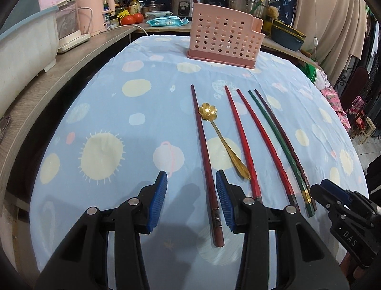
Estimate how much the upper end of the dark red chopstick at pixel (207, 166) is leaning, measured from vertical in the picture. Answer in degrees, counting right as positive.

-10

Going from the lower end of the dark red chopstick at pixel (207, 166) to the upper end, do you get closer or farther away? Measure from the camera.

Farther away.

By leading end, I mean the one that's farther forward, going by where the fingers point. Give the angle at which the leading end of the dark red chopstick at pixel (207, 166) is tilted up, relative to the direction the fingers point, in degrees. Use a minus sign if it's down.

38

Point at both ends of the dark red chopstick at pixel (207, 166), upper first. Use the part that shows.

(191, 84) and (219, 247)

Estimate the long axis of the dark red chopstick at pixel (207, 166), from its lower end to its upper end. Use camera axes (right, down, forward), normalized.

x=-0.10, y=-0.83, z=0.54

